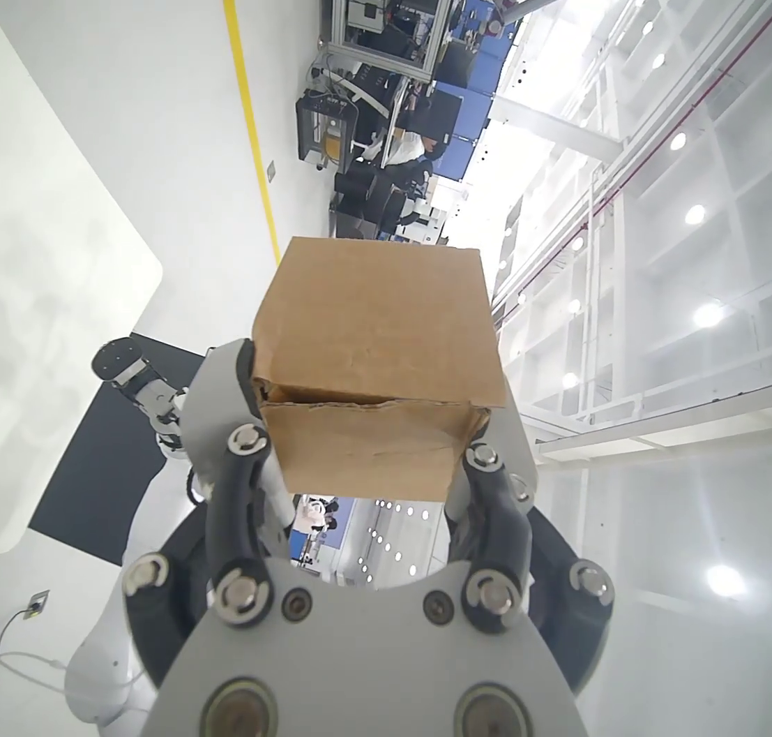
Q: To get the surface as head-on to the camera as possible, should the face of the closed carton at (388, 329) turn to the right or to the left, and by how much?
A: turn it 7 degrees to the left
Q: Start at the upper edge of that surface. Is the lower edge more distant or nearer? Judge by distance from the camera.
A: nearer
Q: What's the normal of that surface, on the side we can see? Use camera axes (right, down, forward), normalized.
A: x=0.09, y=-0.56, z=-0.82
